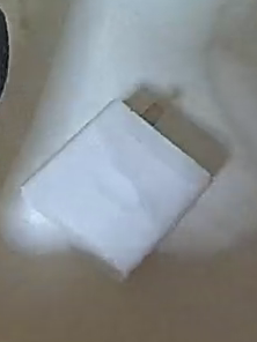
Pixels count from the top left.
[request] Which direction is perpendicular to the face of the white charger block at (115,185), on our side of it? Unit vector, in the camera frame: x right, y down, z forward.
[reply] x=0.17, y=-0.27, z=-0.95
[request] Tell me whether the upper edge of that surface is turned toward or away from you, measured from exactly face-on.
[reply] Away from me.
